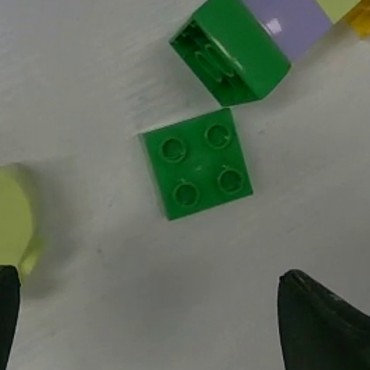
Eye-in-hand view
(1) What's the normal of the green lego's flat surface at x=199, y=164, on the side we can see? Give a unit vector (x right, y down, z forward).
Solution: x=0.16, y=0.14, z=-0.98
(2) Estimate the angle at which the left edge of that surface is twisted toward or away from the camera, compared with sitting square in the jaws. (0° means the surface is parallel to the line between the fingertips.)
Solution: 7° toward the camera
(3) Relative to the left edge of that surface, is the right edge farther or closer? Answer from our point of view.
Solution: farther
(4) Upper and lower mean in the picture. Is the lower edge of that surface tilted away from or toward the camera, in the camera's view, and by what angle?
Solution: 6° away from the camera
